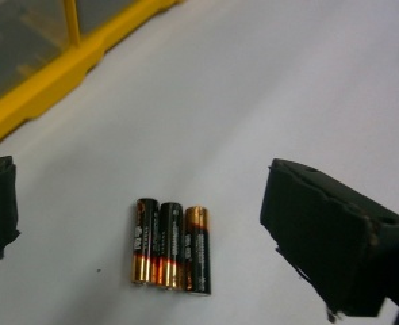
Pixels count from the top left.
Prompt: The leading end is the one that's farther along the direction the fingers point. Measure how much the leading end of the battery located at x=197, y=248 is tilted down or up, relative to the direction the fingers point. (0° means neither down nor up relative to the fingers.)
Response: 47 deg up

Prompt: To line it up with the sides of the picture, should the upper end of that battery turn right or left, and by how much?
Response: 0 deg

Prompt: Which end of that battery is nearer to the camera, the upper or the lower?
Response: Lower

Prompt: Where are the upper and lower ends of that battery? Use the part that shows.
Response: x=197, y=206 and x=197, y=293

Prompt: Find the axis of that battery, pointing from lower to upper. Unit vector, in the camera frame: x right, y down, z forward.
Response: x=-0.01, y=-0.90, z=0.44

